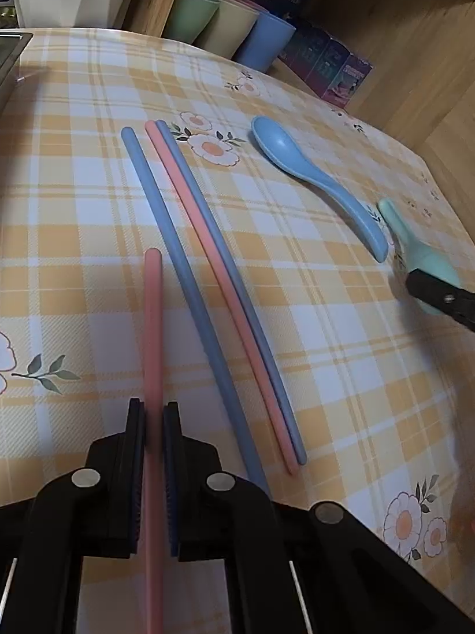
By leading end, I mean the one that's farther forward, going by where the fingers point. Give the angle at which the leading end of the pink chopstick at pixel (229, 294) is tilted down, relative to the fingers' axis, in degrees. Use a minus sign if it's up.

-51

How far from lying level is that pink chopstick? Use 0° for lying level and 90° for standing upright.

0 deg

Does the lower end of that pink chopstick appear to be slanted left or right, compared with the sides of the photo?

right

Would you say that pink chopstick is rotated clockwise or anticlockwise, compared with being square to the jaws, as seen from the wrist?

anticlockwise

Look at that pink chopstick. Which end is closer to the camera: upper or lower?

lower

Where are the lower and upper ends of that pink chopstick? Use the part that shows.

(295, 474) and (148, 121)

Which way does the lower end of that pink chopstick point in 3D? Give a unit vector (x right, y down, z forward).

(0.36, 0.88, -0.32)

